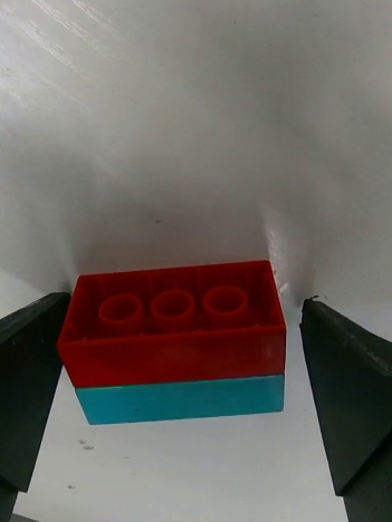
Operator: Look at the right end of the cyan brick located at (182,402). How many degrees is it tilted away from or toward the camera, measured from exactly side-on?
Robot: 6° toward
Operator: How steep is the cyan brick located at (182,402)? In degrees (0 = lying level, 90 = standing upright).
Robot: 0°
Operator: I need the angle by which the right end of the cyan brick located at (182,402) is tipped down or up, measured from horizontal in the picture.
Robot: 4° up
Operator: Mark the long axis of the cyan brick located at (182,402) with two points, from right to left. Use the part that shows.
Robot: (286,394) and (75,409)
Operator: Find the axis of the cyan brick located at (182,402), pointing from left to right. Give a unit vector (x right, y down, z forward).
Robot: (1.00, -0.08, -0.04)
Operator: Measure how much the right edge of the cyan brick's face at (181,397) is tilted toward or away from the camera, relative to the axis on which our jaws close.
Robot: 2° away
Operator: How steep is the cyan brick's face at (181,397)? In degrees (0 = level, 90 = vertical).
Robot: 1°
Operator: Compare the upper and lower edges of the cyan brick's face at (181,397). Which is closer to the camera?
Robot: upper
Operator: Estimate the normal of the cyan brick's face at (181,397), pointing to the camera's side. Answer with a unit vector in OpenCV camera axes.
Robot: (0.01, 0.59, -0.80)
